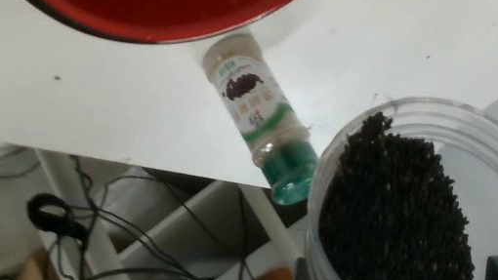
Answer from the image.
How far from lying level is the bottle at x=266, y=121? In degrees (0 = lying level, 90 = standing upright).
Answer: 87°.
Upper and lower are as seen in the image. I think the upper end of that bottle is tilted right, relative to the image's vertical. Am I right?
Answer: Nope.
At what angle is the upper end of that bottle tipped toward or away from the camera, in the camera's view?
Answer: Away by 26°.
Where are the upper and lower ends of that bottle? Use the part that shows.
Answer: x=222, y=39 and x=307, y=197
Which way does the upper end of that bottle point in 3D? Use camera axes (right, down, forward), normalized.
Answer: (-0.42, -0.81, 0.41)
